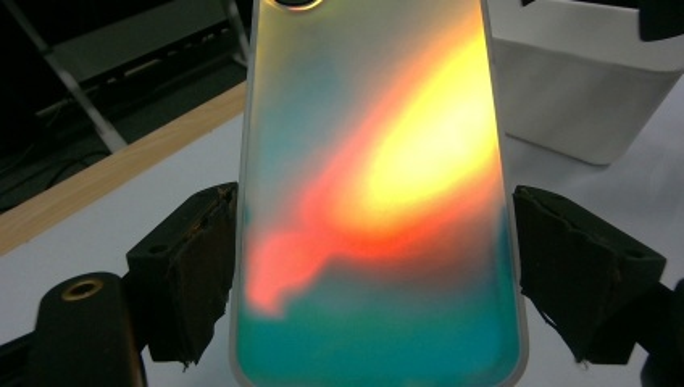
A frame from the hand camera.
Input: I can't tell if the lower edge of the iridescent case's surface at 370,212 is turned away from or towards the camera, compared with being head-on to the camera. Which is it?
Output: towards
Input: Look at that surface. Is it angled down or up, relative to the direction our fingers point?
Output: up
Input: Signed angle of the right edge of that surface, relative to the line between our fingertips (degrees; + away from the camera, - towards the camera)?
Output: 2
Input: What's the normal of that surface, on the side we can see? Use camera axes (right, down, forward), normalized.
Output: (0.03, -0.21, -0.98)
